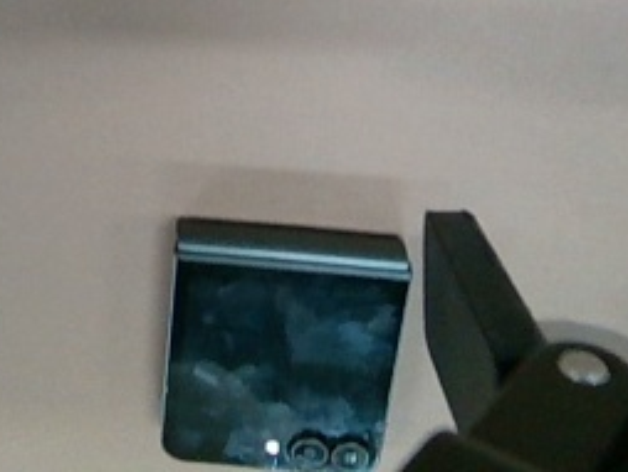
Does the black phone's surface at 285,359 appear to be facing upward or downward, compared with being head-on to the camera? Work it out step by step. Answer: Normal (right, down, forward): (0.05, 0.60, -0.80)
Result: downward
